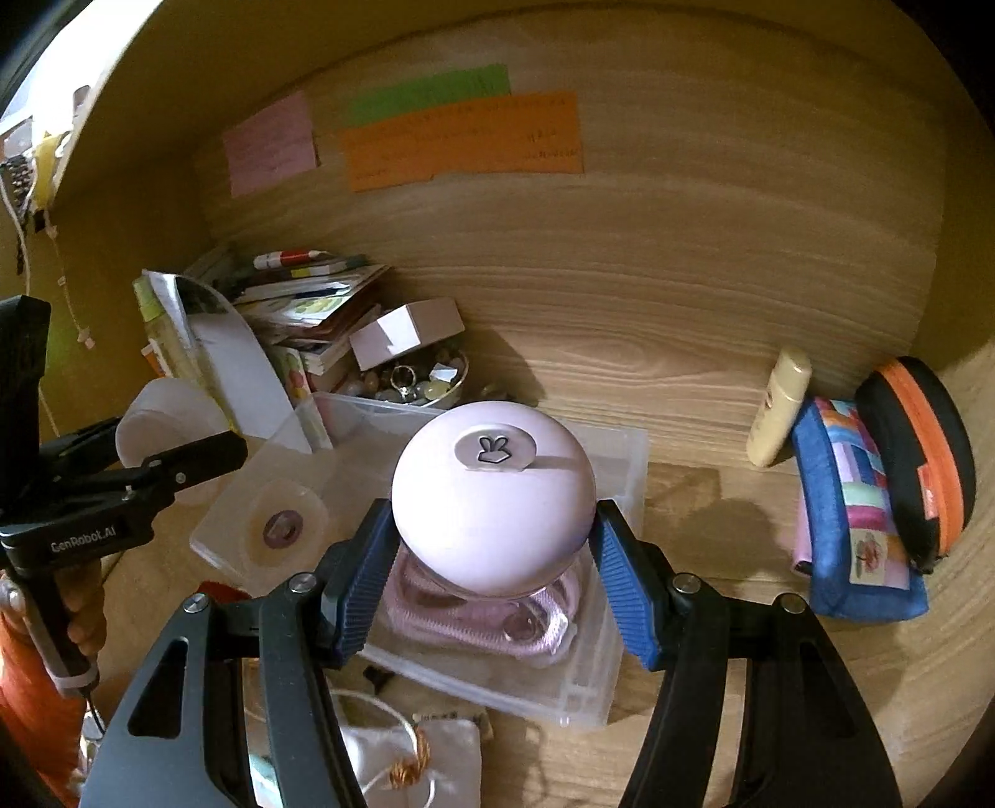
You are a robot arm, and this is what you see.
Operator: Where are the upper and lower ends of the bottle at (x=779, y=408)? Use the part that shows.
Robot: (x=801, y=349) and (x=754, y=465)
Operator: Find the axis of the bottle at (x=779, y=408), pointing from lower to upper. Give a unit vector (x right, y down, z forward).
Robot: x=-0.10, y=-0.78, z=-0.62
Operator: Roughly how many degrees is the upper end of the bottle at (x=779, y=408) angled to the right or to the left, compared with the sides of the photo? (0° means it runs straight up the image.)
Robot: To the right by 22°.
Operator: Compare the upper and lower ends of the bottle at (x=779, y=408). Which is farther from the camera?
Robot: The lower end.
